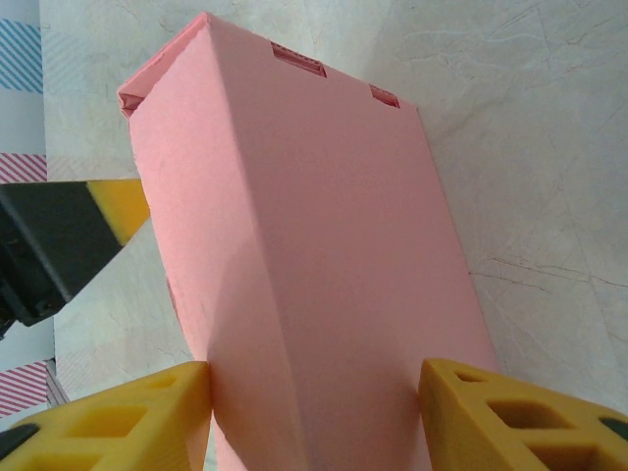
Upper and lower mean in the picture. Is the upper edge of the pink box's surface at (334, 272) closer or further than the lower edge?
further
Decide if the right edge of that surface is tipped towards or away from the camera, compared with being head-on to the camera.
away
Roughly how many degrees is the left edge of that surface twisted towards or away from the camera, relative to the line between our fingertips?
45 degrees towards
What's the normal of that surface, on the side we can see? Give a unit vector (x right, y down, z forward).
(0.71, -0.27, -0.65)
